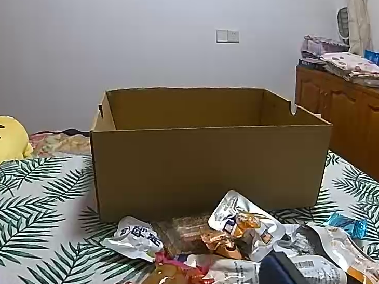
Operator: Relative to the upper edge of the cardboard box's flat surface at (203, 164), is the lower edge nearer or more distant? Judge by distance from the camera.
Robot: more distant
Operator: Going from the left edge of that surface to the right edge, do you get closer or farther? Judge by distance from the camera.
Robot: farther
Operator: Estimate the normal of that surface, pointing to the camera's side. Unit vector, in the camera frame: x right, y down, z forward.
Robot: [0.18, 0.38, -0.91]
